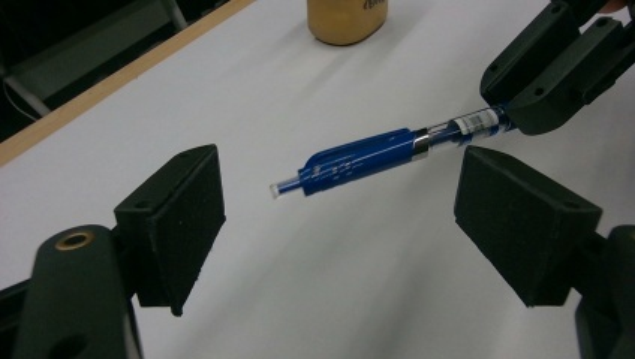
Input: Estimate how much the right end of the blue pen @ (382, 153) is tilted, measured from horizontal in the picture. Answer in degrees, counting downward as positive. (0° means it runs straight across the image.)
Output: -17
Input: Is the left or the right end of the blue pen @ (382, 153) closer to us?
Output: the left end
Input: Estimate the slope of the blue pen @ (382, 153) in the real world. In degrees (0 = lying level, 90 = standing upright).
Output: 6°
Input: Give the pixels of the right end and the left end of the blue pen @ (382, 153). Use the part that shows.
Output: (511, 115) and (270, 187)
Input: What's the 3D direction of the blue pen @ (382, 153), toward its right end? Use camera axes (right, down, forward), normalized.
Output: x=0.95, y=-0.29, z=0.14
